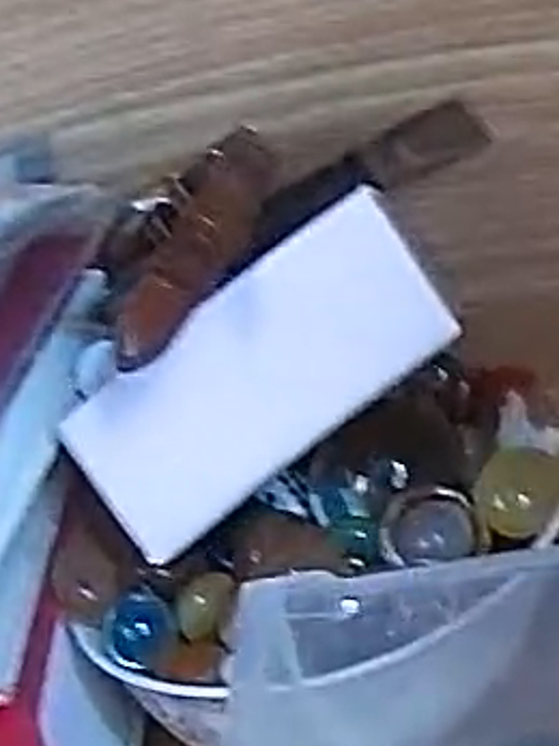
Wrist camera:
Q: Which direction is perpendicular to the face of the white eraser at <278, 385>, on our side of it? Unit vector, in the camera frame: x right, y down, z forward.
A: [-0.09, 0.16, -0.98]
